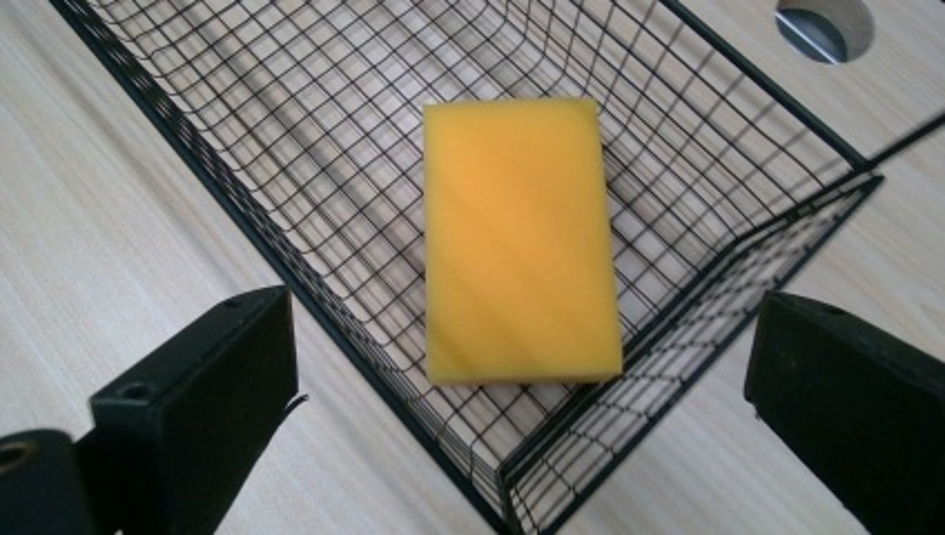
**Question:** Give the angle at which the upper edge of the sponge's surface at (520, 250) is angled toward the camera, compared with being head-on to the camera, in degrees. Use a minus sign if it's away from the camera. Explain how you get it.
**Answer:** Normal (right, down, forward): (-0.03, -0.22, -0.97)
Result: -15

